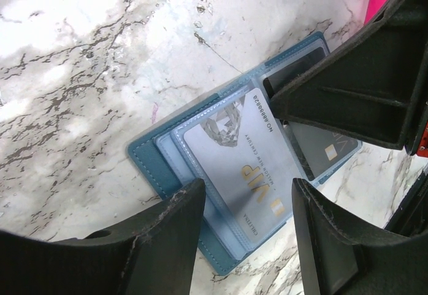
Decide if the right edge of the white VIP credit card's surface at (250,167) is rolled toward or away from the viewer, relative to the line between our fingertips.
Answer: Away from the viewer.
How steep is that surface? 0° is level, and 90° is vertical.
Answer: 2 degrees.
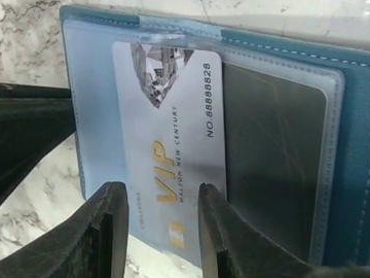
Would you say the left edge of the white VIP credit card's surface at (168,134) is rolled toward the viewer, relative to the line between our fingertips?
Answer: Nope.
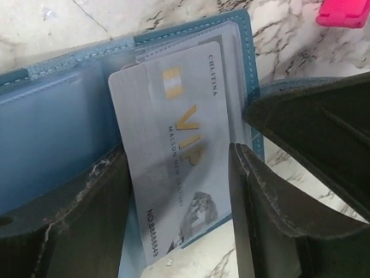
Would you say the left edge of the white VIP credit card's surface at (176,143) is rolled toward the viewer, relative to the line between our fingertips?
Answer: Yep.
